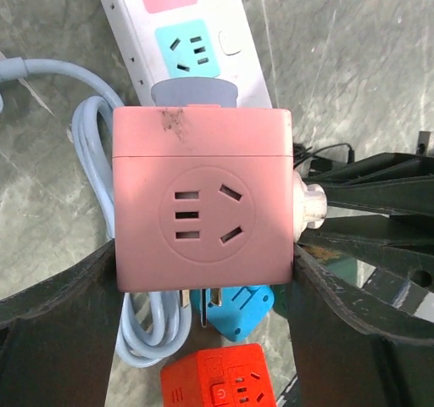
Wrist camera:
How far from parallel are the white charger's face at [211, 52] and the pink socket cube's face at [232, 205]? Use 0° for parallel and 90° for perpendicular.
25 degrees.
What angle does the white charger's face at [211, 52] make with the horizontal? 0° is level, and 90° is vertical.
3 degrees.
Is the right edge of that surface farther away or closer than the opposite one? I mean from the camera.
Farther away.
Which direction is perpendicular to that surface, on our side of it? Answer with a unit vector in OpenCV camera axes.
x=0.48, y=0.15, z=-0.86
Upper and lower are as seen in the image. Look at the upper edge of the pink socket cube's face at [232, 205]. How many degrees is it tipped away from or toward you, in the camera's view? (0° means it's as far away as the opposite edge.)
Toward by 4 degrees.
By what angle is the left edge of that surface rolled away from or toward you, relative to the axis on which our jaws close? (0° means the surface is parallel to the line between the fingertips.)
Toward by 5 degrees.
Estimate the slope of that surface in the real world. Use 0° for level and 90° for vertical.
28 degrees.
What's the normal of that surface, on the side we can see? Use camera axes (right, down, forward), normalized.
x=0.07, y=0.06, z=-1.00
